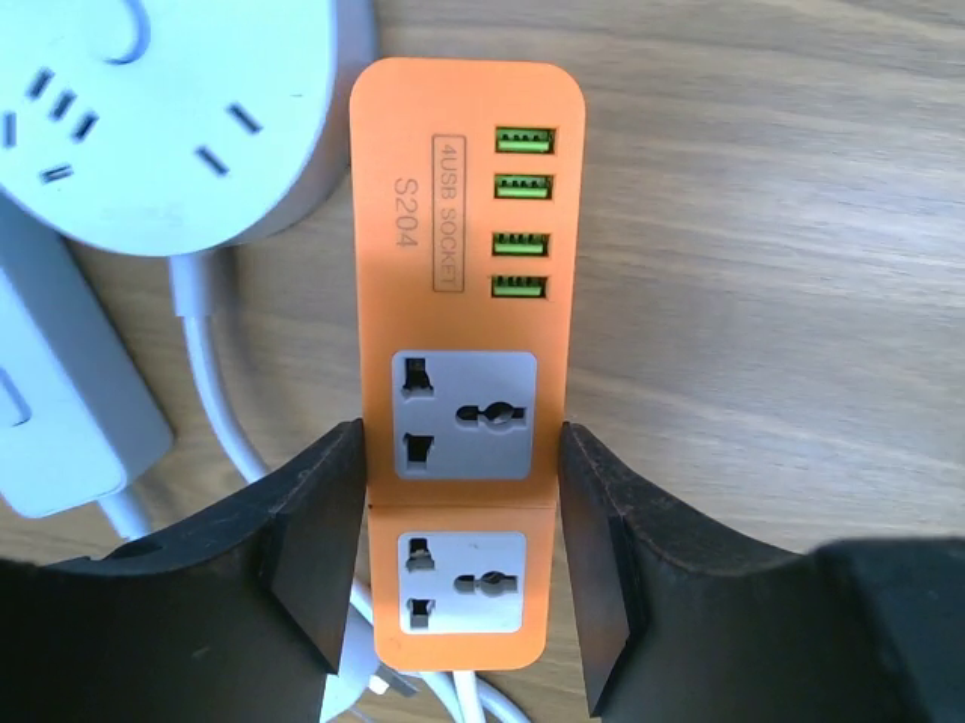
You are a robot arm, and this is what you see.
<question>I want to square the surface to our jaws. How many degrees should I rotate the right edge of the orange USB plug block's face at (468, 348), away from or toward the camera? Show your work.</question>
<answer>Normal (right, down, forward): [0.03, 0.30, -0.95]
Line between the fingertips: [1.00, -0.01, -0.01]
Result: Turn it 2 deg toward the camera</answer>
